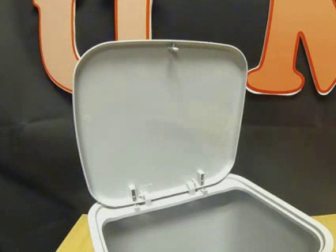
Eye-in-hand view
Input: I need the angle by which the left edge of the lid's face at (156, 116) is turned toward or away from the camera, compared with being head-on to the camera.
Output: Toward the camera by 21°.
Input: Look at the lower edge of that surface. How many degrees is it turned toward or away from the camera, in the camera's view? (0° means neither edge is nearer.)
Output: Away from the camera by 17°.
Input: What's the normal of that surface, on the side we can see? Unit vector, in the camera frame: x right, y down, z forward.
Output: (0.39, 0.32, -0.87)
